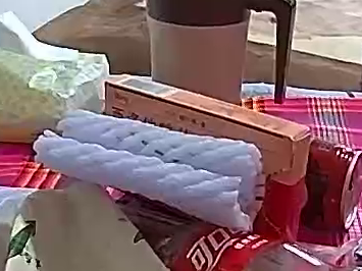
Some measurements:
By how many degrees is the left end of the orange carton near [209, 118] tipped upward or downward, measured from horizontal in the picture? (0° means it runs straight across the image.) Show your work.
Ends: left [105, 87]; right [312, 152]
Result: 17 degrees up
